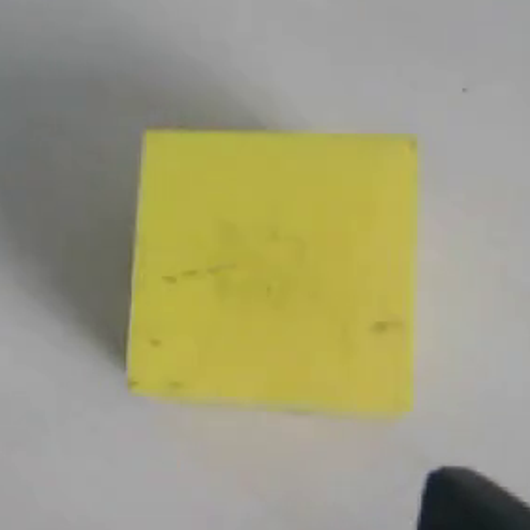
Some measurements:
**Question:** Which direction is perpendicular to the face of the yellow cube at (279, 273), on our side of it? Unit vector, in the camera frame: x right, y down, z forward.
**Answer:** (-0.02, -0.20, -0.98)

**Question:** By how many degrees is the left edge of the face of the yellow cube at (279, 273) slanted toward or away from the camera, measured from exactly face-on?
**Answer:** 0 degrees.

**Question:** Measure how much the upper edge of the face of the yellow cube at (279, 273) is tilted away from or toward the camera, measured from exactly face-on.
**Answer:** 11 degrees away from the camera.

